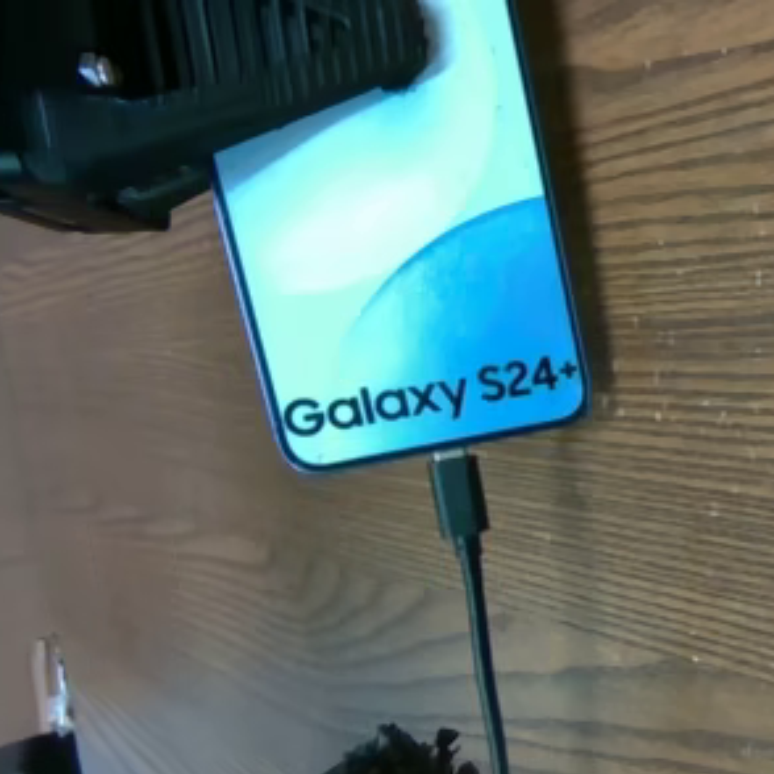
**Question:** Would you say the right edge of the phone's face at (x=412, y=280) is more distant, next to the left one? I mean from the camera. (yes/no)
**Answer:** No

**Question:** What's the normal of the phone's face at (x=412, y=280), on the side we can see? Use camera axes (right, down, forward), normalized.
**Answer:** (-0.23, 0.05, -0.97)

